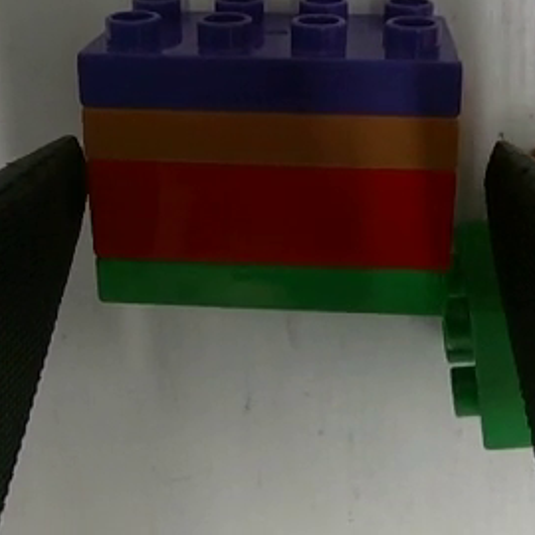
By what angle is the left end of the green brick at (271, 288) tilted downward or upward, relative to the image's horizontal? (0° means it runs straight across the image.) 2° up
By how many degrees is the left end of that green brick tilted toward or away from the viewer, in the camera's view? 5° away
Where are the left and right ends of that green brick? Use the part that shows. (96, 280) and (444, 295)
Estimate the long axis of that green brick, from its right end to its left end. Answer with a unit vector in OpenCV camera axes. (-0.99, -0.05, 0.10)
